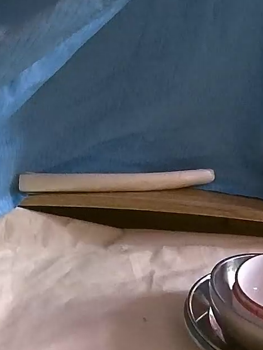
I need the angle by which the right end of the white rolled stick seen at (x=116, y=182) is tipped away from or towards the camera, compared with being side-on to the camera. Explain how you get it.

Ends: right (x=214, y=182); left (x=18, y=188)
Axis, left to right (right, down, forward): x=0.97, y=-0.01, z=0.23
Result: 12 degrees away from the camera

